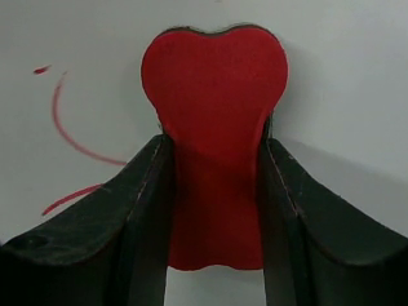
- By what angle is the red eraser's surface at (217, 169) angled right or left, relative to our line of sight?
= 6° right.
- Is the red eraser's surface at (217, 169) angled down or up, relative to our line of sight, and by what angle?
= 23° down.
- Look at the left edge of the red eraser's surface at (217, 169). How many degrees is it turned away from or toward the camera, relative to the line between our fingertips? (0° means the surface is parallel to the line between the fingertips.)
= 5° toward.
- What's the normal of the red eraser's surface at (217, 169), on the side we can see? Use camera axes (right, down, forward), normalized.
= x=0.07, y=0.36, z=-0.93
